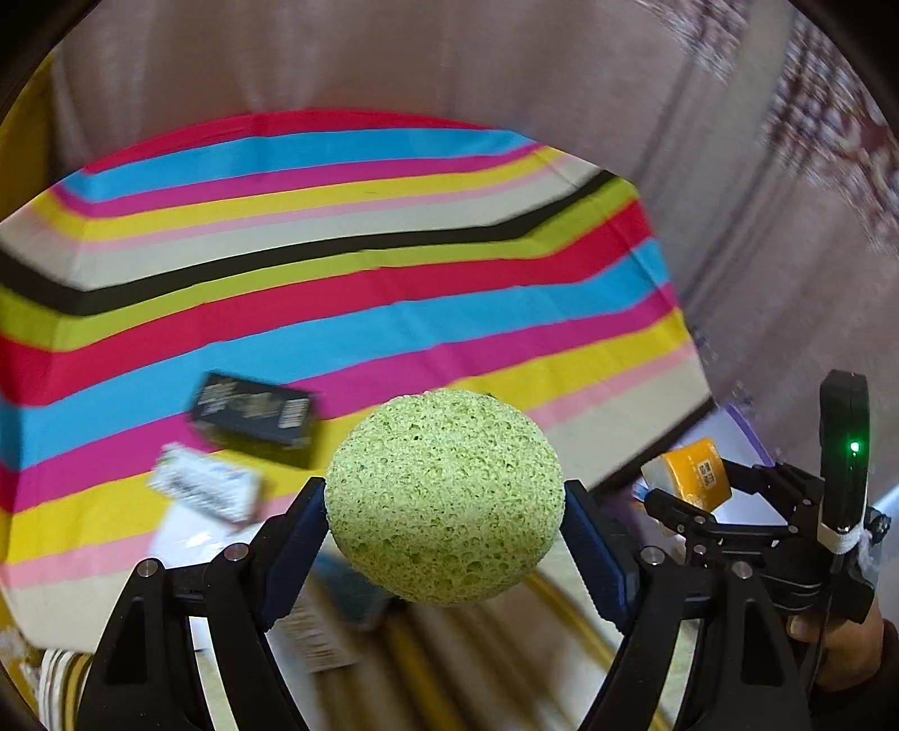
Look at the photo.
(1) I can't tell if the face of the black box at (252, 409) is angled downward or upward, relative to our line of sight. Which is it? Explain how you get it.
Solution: Normal (right, down, forward): (0.23, -0.63, -0.75)
Result: upward
